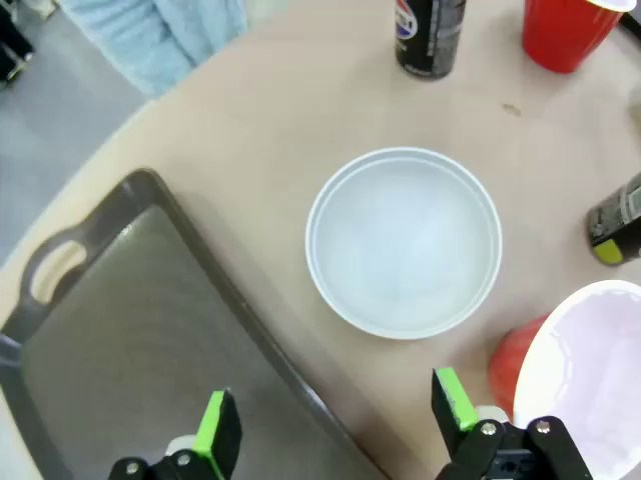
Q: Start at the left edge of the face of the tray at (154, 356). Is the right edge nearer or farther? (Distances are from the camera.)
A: nearer
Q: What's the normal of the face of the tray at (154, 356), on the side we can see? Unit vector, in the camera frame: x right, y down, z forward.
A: (-0.15, -0.24, -0.96)
